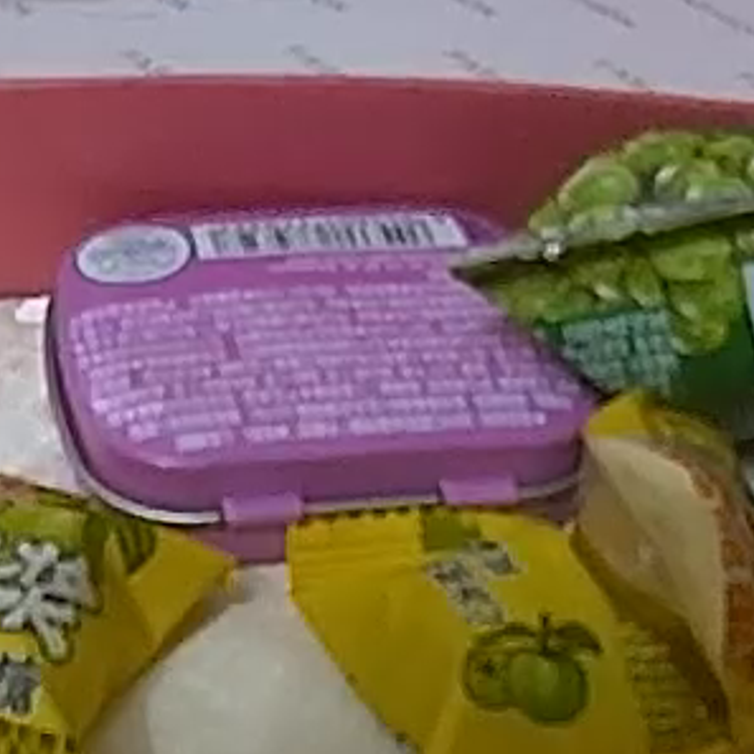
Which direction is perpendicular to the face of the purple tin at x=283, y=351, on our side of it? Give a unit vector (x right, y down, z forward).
(0.10, -0.76, -0.64)

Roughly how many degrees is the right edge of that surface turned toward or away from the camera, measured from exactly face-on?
Away by 5°

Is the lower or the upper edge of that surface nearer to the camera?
Lower

